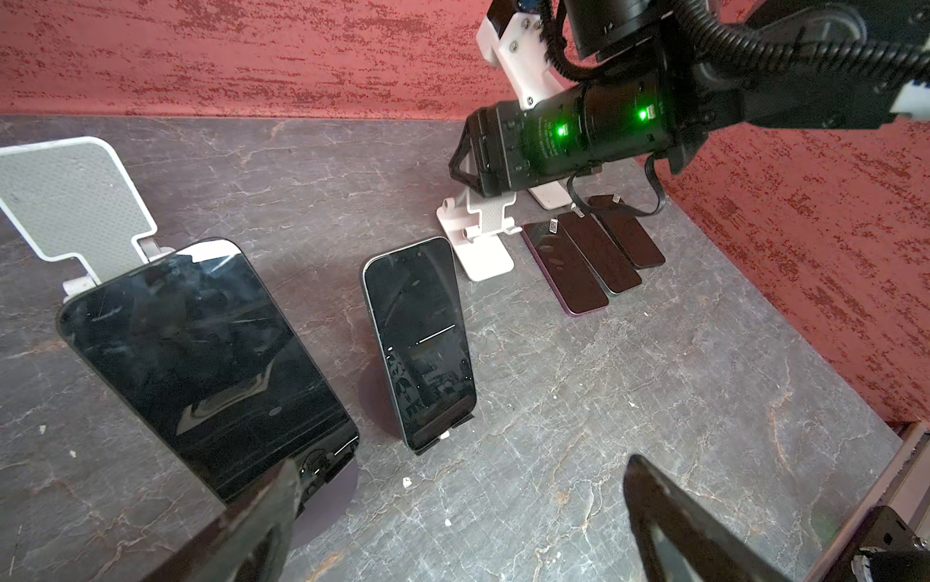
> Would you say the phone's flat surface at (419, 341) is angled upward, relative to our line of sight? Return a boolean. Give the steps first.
Normal (right, down, forward): (0.61, 0.17, -0.77)
Result: False
